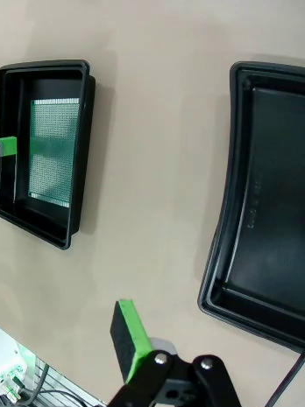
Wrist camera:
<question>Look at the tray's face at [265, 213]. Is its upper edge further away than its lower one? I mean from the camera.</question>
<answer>nope</answer>
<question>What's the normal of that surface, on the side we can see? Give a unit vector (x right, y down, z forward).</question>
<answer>x=-0.42, y=0.14, z=-0.90</answer>
